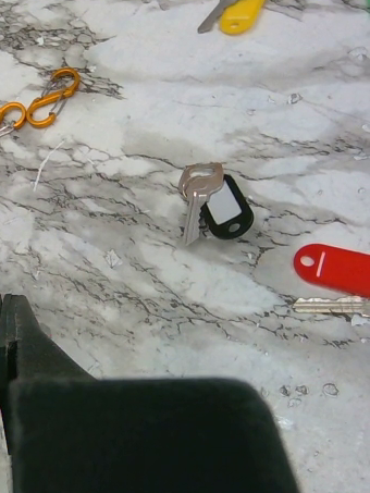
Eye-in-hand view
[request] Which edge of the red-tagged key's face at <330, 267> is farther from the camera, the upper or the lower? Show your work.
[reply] Normal (right, down, forward): [-0.07, -0.42, -0.91]
Result: upper
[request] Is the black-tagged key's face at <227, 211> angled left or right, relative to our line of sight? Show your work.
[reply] Normal (right, down, forward): [-0.43, -0.56, -0.71]
Result: left
